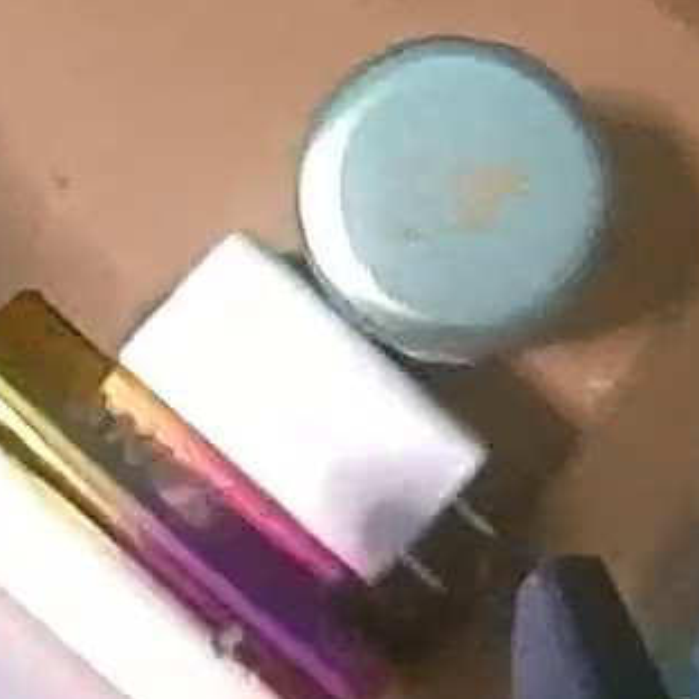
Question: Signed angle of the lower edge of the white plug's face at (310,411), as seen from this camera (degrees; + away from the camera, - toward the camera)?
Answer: 4

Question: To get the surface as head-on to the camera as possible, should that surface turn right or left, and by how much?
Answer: Turn it 2° right.

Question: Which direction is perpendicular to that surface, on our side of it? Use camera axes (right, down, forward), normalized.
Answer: [0.00, 0.02, -1.00]

